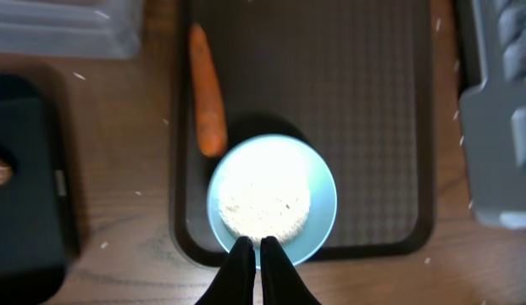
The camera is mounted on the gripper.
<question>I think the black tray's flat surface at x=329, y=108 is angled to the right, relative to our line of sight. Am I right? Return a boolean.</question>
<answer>True</answer>
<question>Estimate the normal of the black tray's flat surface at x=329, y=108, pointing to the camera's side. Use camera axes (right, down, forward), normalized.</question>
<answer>[0.22, -0.06, -0.97]</answer>
